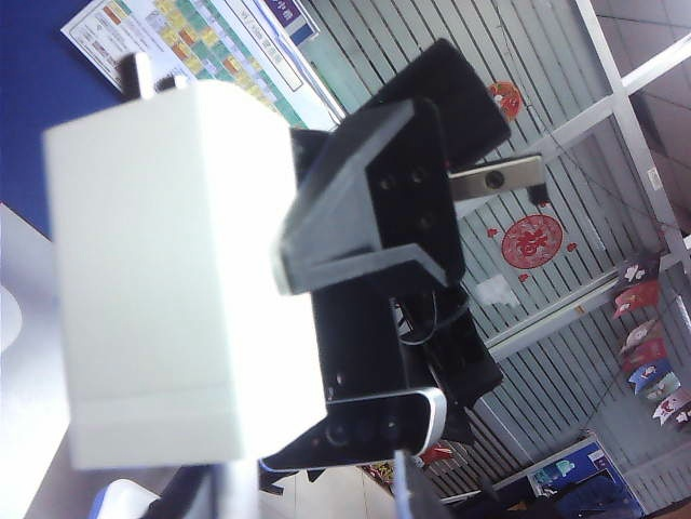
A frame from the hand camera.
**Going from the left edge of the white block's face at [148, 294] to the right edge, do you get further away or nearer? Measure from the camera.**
nearer

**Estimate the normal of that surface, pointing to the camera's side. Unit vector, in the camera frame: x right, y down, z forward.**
x=-0.28, y=-0.05, z=-0.96

